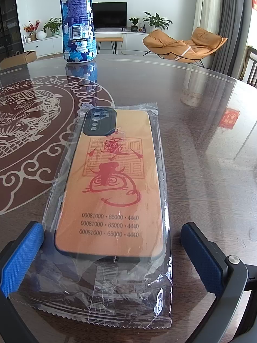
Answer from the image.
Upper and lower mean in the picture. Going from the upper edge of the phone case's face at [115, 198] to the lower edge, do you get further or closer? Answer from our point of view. Closer.
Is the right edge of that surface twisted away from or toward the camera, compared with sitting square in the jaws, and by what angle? Toward by 2 degrees.
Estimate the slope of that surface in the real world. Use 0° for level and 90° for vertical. 2 degrees.
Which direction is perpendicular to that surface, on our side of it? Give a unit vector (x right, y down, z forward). [0.05, -0.60, -0.80]
